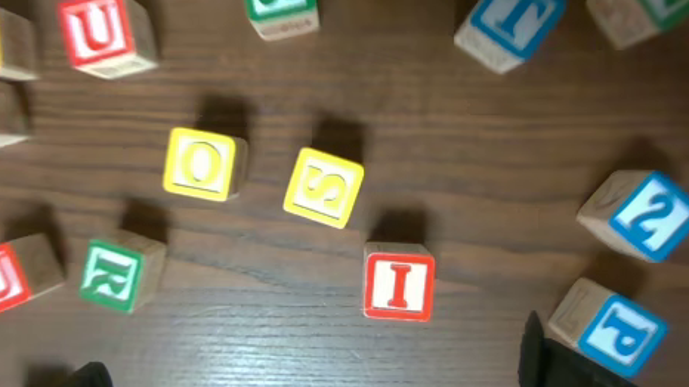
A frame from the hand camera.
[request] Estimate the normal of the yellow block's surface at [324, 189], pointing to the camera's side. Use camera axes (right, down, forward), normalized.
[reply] (-0.01, 0.08, -1.00)
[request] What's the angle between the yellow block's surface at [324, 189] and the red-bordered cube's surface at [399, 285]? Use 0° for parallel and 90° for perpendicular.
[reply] 1°
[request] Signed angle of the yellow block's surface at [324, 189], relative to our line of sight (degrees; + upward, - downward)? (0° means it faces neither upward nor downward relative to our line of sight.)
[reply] -4
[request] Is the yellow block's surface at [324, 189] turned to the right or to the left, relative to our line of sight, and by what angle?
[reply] to the left by 3°
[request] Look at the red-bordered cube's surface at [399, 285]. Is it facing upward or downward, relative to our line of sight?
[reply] downward
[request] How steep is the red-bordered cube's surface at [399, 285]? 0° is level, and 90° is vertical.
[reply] 1°
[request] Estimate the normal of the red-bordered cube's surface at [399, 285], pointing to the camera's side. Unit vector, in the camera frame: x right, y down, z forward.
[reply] (-0.01, 0.08, -1.00)
